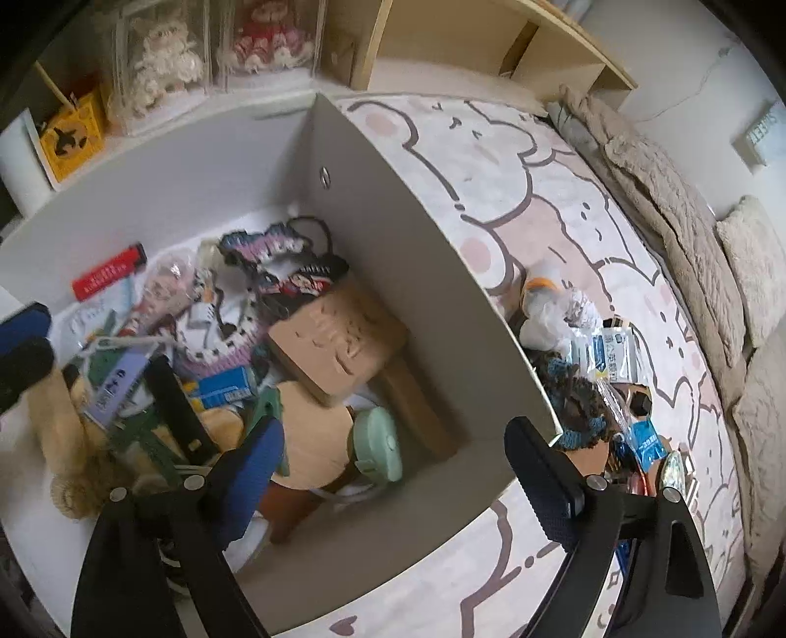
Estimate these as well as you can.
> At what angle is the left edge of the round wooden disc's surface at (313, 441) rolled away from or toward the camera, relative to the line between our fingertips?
15° toward the camera
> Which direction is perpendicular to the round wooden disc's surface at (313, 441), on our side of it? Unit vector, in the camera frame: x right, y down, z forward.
[0.26, -0.34, -0.90]
